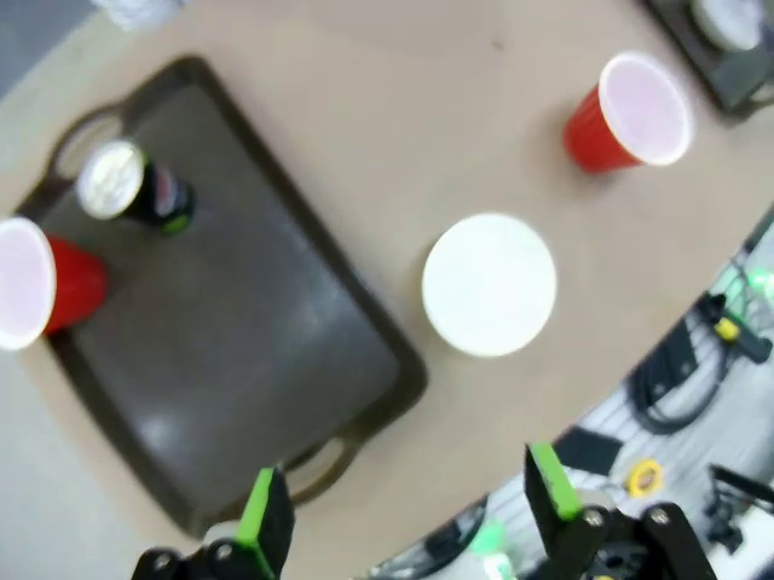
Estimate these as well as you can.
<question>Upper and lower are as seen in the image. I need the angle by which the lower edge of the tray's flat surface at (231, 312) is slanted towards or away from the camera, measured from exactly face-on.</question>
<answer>3 degrees away.</answer>
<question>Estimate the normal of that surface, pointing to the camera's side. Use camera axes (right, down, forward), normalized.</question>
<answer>[0.11, 0.01, -0.99]</answer>
